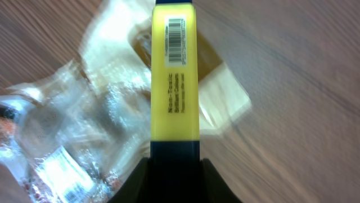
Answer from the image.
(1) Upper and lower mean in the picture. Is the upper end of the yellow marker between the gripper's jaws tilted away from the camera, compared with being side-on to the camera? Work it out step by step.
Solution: Ends: upper (177, 3); lower (174, 141)
Axis, lower to upper (right, down, forward): (0.02, -0.98, 0.19)
Result: yes
